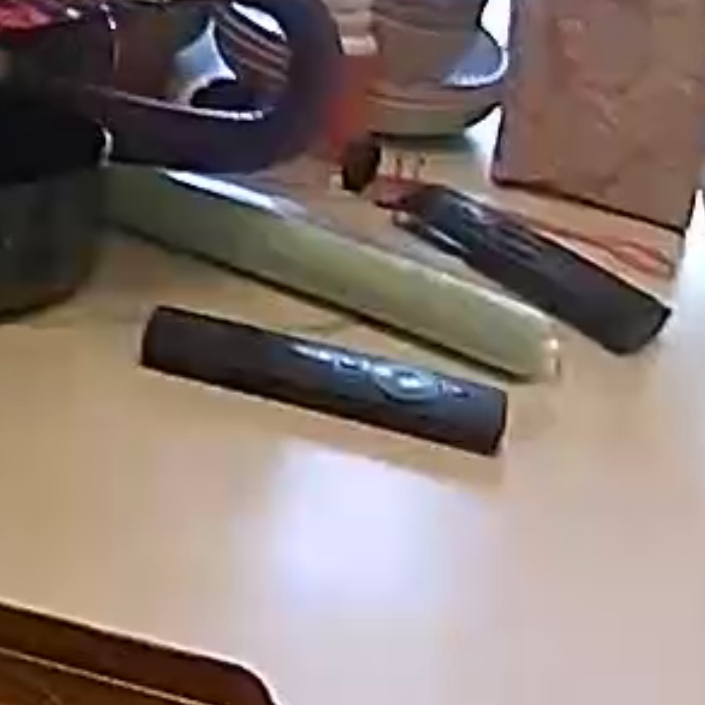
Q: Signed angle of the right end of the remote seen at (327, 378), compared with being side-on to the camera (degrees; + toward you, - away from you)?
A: 4
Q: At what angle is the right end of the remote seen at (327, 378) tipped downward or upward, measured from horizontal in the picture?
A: downward by 15°
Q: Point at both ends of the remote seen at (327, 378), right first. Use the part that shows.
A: (505, 426) and (146, 331)
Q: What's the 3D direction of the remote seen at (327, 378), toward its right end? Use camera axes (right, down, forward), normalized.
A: x=0.97, y=0.23, z=-0.06
